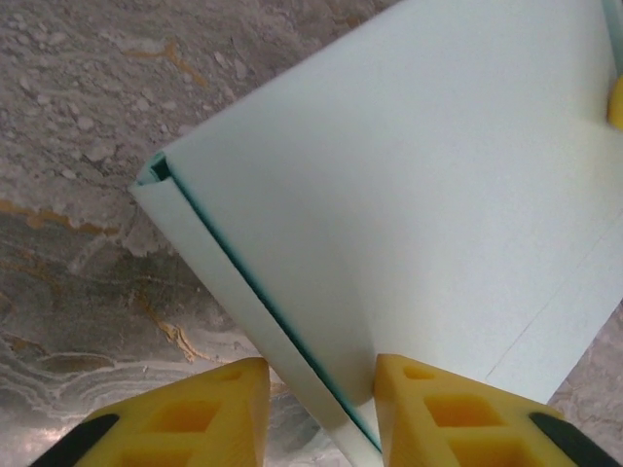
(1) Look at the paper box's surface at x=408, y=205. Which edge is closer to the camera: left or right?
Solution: Left
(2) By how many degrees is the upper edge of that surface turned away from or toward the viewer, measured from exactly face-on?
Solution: 1° toward
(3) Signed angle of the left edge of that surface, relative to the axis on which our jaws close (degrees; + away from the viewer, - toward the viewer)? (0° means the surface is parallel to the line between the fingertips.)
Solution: -27
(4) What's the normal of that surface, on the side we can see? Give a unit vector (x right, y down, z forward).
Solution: (0.44, 0.08, -0.90)
